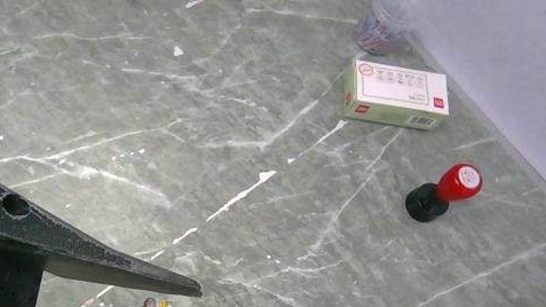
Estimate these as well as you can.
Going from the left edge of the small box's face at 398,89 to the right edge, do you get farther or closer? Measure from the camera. farther
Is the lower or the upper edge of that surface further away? the upper edge
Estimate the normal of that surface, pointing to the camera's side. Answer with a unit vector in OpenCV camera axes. (0.28, -0.46, -0.84)
